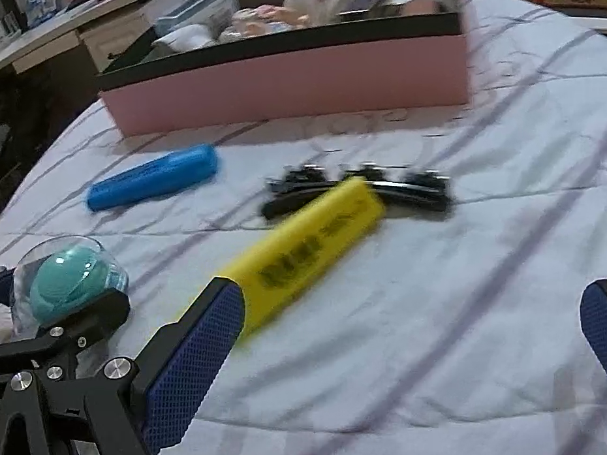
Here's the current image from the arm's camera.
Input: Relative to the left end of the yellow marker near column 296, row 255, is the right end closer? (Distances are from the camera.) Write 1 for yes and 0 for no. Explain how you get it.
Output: Ends: right column 371, row 187; left column 221, row 323
Axis, left to right (right, down, forward): [0.74, -0.64, 0.20]
Result: 0
